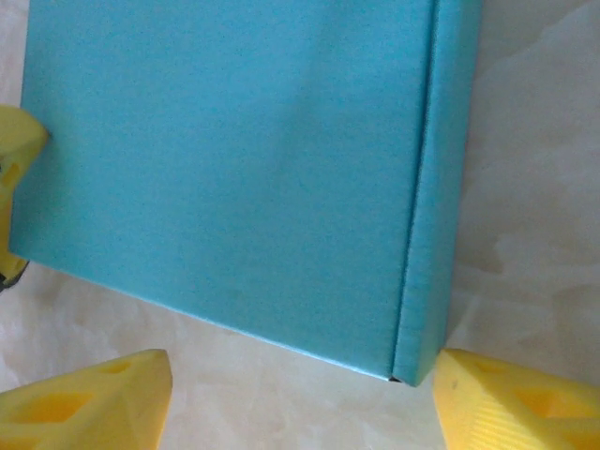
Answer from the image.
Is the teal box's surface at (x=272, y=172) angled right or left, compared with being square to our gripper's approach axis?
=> Left.
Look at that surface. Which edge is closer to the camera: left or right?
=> Right.
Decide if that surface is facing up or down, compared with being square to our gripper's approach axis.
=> Up.
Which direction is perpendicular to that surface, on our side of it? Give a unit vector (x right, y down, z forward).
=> x=-0.53, y=-0.04, z=-0.85
